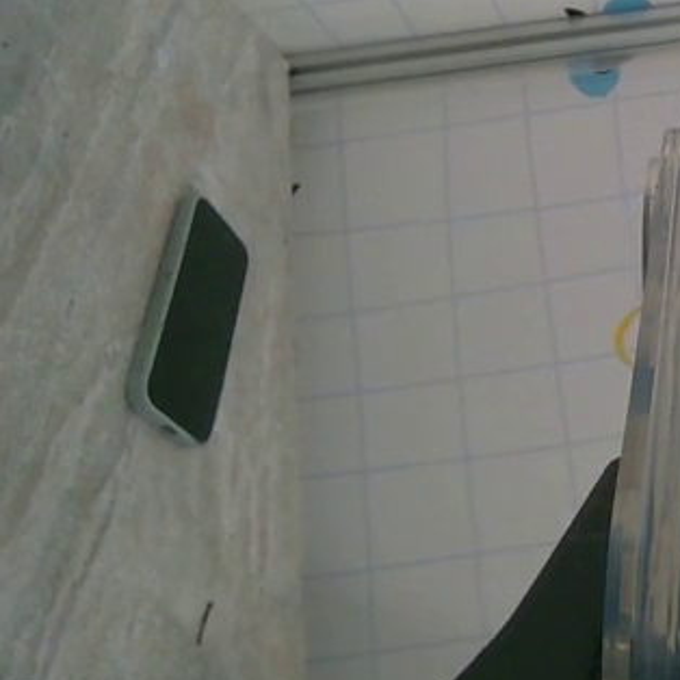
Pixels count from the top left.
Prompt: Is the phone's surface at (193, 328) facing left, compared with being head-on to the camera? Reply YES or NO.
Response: NO

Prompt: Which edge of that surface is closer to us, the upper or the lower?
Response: lower

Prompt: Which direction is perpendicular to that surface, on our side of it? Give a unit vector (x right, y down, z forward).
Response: (0.92, -0.13, -0.37)

